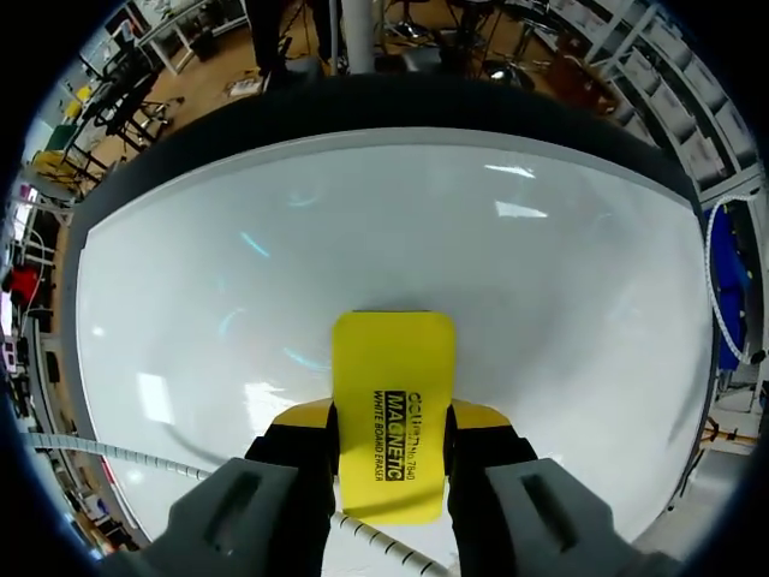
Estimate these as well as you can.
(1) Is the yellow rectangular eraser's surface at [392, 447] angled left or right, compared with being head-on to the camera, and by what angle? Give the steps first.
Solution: Normal (right, down, forward): x=-0.06, y=-0.07, z=-1.00
Result: 2° left
